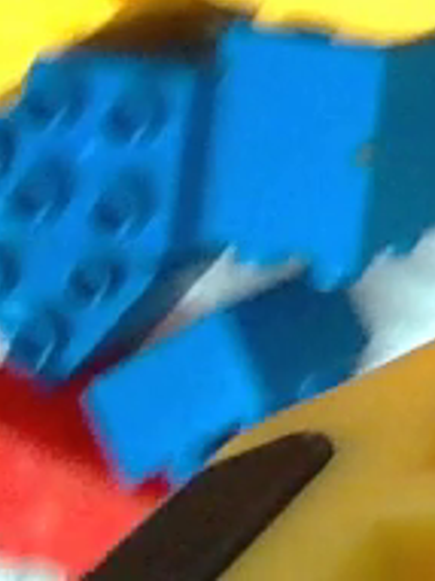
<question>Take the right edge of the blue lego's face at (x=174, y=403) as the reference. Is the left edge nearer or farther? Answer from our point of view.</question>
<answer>Farther</answer>
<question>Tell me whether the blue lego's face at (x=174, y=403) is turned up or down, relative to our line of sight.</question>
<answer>Down</answer>
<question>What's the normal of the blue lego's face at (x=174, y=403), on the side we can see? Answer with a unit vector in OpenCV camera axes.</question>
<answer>[-0.60, 0.23, -0.76]</answer>
